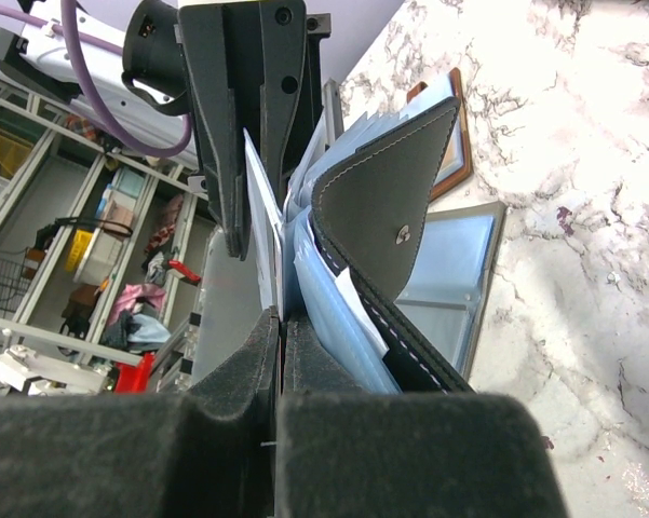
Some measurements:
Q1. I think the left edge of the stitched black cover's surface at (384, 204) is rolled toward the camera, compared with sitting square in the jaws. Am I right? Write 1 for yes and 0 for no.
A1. 1

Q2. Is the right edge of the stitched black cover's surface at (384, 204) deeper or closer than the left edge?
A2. Deeper.

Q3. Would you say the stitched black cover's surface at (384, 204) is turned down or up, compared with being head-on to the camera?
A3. Down.

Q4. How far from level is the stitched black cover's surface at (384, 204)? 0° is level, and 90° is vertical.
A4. 59°.

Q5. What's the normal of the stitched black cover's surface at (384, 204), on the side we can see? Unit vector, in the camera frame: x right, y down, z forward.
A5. x=0.75, y=0.42, z=-0.52

